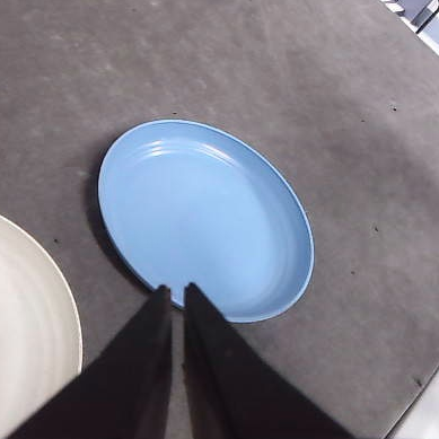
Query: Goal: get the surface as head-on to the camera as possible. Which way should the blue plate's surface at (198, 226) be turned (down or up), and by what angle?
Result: turn it down by 35 deg
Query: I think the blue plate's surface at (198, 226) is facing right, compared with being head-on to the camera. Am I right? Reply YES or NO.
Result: YES
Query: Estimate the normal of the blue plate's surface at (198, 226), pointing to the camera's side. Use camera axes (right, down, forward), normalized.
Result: [0.47, -0.53, -0.71]
